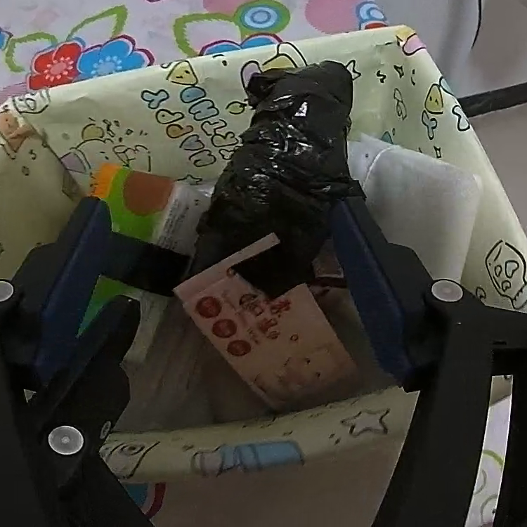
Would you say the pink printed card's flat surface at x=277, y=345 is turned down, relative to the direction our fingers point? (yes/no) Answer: No.
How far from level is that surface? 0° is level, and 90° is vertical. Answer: 51 degrees.
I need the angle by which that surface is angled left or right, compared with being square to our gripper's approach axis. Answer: 1 degree right.
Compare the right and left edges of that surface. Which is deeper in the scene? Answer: The right edge.
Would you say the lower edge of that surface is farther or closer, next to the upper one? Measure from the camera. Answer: Farther.
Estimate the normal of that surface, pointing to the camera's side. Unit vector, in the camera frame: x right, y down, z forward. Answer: (0.12, 0.48, -0.87)
